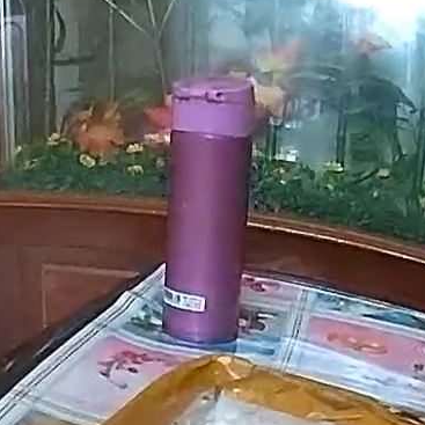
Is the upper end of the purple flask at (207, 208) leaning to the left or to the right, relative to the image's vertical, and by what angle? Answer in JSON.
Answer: {"direction": "right", "degrees": 4}
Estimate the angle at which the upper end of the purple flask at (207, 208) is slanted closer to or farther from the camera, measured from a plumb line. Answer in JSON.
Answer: {"direction": "none", "degrees": 0}
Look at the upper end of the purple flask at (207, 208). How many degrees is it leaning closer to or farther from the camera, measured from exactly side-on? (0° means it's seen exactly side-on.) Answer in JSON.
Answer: {"direction": "closer", "degrees": 8}
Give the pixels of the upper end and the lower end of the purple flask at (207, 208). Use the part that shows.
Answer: (214, 74) and (196, 344)
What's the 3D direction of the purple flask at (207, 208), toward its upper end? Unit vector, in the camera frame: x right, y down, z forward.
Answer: (0.10, -0.99, -0.13)
